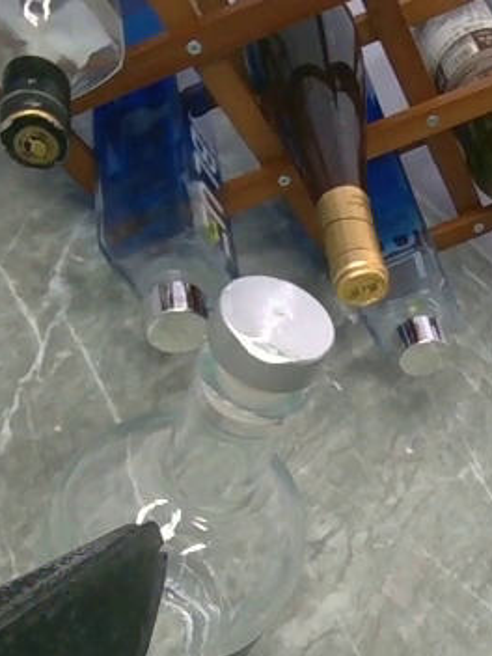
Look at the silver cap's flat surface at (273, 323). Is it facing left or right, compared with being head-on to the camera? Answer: Right
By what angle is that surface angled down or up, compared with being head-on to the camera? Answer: 45° up
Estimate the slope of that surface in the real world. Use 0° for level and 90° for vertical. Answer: 1°
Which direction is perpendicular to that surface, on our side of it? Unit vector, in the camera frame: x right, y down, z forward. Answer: (0.29, -0.67, -0.69)
